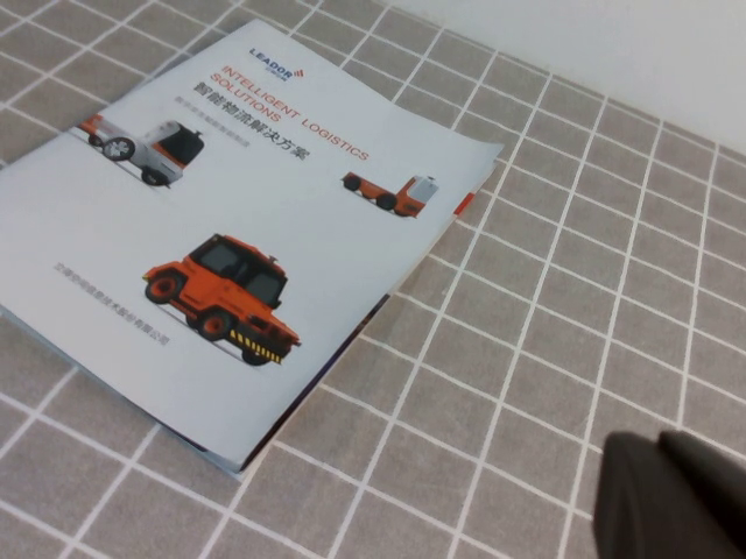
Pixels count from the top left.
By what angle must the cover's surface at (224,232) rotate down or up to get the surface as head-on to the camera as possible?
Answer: turn it 41° down
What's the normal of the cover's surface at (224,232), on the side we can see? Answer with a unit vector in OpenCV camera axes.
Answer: [0.24, -0.61, -0.76]
